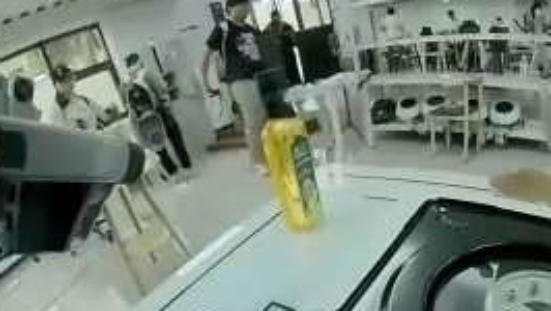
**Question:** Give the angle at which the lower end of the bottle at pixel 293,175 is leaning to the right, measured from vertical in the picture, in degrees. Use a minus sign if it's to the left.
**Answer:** 12

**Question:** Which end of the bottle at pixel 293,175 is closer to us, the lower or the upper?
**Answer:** upper

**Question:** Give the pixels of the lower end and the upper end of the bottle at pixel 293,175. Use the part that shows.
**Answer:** 305,230 and 281,117

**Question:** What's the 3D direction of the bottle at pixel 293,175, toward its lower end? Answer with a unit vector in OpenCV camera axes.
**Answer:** x=0.22, y=0.94, z=0.24

